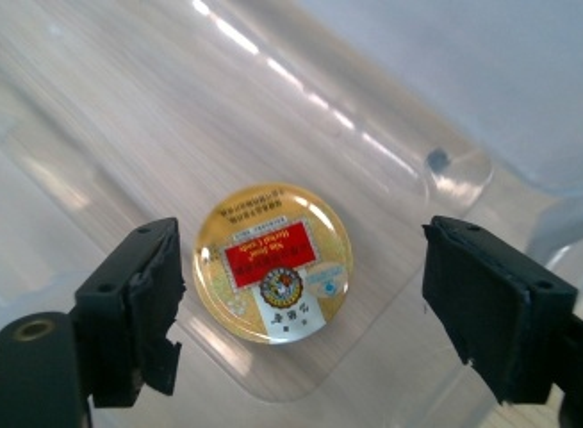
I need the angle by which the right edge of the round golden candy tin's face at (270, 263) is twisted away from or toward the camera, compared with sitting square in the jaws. Toward the camera by 5 deg
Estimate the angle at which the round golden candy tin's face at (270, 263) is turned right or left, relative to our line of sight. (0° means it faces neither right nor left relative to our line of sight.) Left by 5 deg
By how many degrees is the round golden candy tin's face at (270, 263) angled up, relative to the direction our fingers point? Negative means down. 26
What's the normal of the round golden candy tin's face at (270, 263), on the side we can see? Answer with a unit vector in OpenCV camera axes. (-0.03, -0.14, -0.99)
